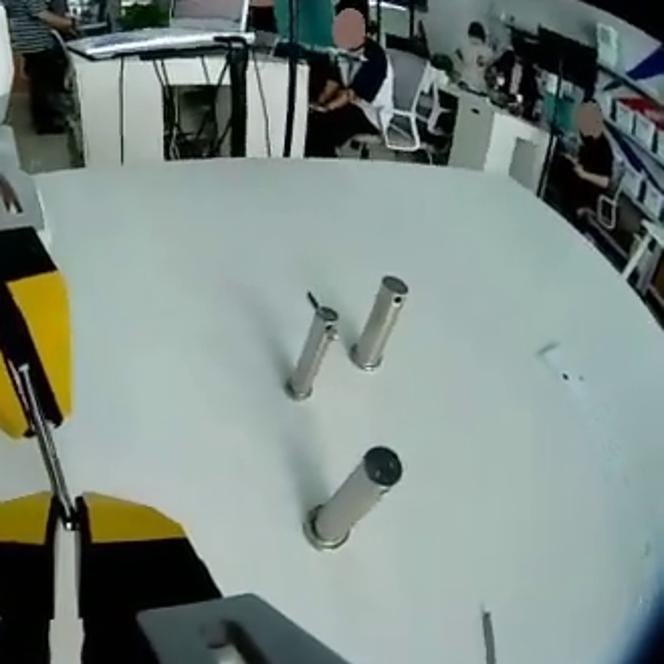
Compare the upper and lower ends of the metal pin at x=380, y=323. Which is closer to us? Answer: Upper
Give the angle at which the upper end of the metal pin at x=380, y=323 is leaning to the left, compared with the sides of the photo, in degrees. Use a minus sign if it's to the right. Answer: -22
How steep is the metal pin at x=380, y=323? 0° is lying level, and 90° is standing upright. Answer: 90°
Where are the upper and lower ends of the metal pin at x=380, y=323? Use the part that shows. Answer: x=397, y=278 and x=361, y=366
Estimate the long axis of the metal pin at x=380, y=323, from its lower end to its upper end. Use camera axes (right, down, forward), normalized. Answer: x=0.30, y=-0.75, z=-0.59
